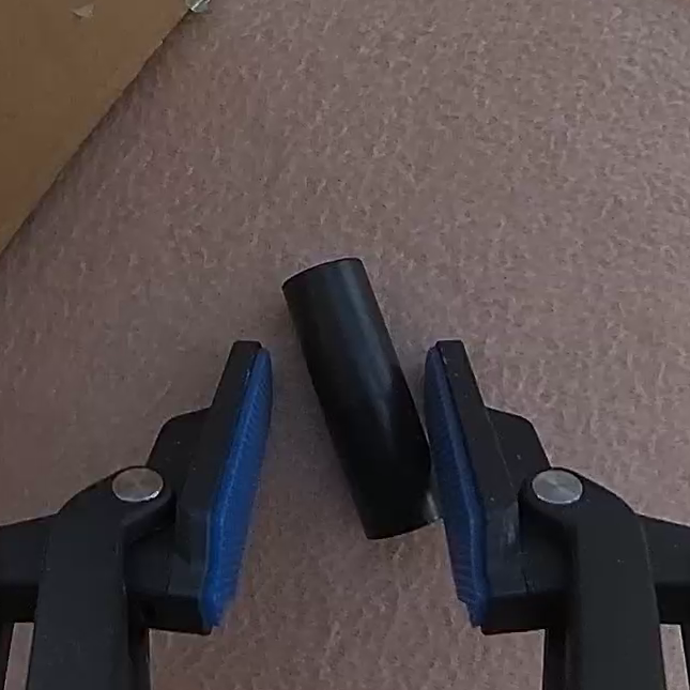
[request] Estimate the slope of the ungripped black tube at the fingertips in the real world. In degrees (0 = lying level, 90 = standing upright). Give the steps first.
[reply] Ends: upper 318,264; lower 412,531
Axis, lower to upper (right, down, forward): (-0.33, -0.94, 0.06)
Up: (-0.03, -0.11, -0.99)
Result: 3°
